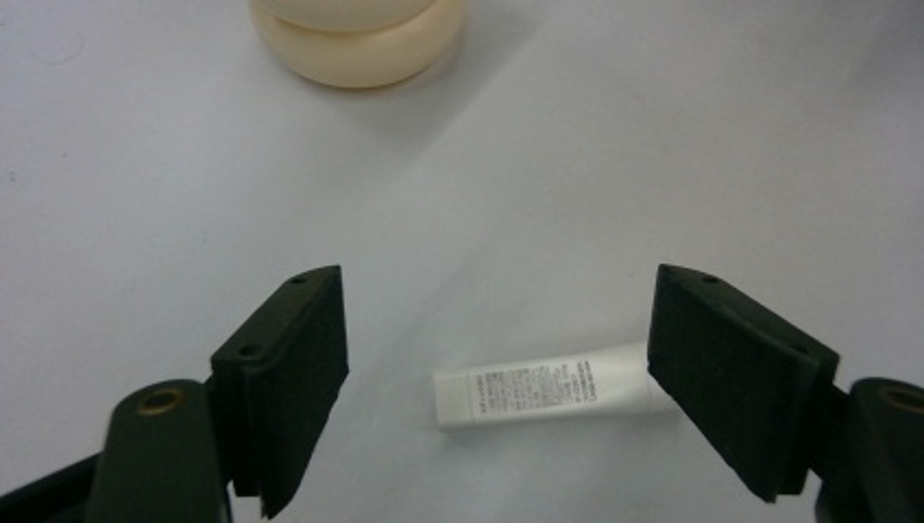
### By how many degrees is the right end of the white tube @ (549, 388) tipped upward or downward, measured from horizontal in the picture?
5 degrees up

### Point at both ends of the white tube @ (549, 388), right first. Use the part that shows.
(671, 377) and (435, 399)

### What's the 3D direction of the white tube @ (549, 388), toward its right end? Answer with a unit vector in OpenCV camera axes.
(1.00, -0.09, 0.00)

